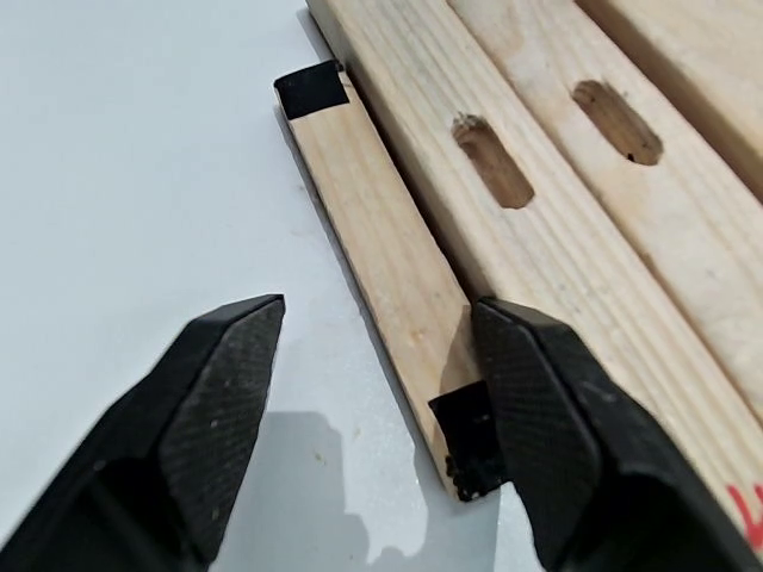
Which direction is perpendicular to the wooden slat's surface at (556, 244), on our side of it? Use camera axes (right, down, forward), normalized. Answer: [-0.03, -0.33, -0.94]
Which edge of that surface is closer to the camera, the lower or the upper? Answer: The lower edge.
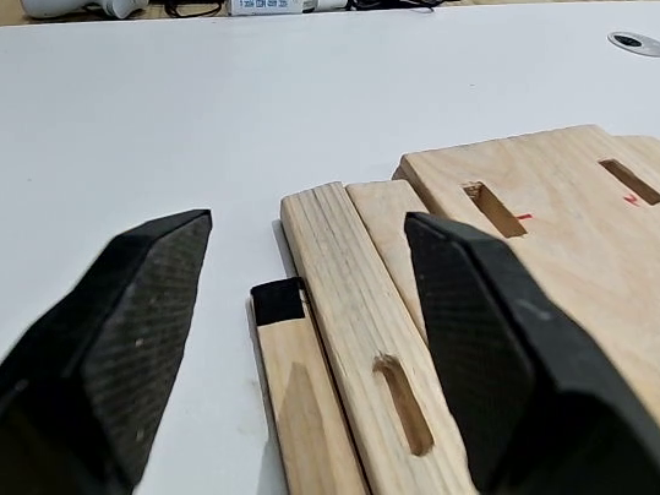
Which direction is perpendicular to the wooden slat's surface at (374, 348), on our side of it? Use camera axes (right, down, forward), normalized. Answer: [0.05, -0.62, -0.79]
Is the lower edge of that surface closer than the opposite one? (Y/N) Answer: Y
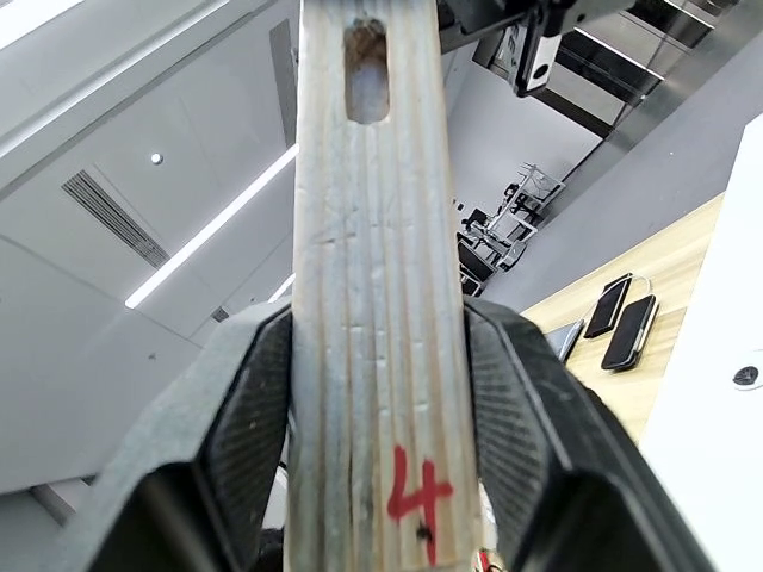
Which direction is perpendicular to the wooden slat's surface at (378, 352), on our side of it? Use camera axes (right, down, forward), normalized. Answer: [0.00, -0.22, -0.97]
